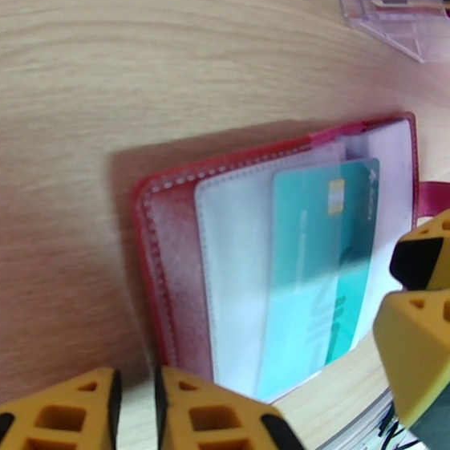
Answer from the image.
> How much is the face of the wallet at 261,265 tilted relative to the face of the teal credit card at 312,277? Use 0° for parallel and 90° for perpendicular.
1 degree.
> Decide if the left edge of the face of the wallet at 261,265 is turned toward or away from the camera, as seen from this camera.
Toward the camera.
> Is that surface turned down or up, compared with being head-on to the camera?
Down.
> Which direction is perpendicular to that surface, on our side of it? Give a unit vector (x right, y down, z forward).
x=0.49, y=0.24, z=-0.84
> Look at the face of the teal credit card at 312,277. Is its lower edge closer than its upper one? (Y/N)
N
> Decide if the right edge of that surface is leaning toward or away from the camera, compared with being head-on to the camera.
Away from the camera.
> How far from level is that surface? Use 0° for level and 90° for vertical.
4 degrees.
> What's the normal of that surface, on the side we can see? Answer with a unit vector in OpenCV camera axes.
x=0.50, y=0.25, z=-0.83
